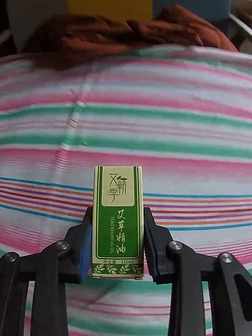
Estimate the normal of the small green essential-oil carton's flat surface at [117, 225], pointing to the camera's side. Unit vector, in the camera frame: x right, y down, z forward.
(-0.03, -0.43, -0.90)
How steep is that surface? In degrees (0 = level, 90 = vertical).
1 degree
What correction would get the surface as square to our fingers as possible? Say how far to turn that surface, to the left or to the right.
turn it 5 degrees to the right
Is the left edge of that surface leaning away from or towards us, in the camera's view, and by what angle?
4 degrees away from us
